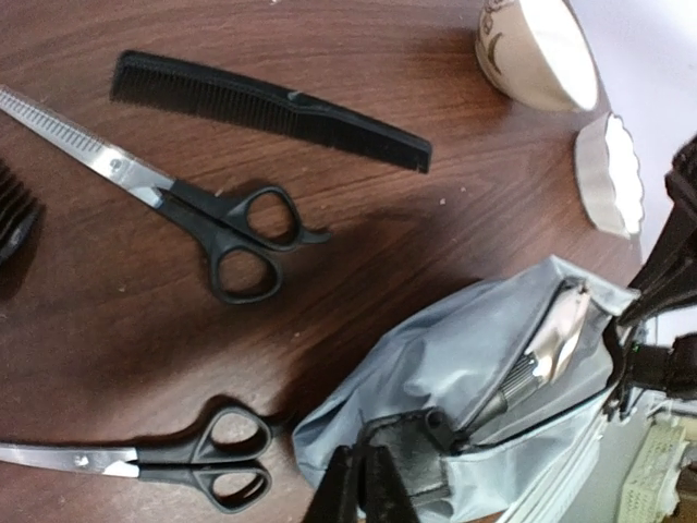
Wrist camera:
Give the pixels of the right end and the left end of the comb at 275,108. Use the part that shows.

431,162 and 114,72

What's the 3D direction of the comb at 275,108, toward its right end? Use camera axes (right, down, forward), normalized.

[0.85, 0.12, 0.51]

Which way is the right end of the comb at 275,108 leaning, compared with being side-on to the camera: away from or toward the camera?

Away.

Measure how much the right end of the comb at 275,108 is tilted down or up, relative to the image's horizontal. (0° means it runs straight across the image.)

16 deg down.

